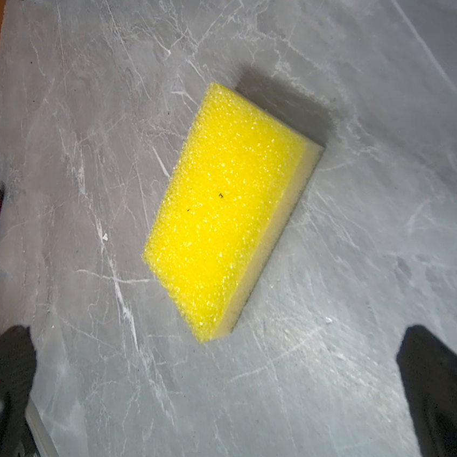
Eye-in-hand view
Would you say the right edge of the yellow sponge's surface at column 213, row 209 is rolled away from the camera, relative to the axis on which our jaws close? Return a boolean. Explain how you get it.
Normal (right, down, forward): [-0.65, 0.06, -0.76]
Line between the fingertips: [1.00, -0.01, 0.03]
Result: false
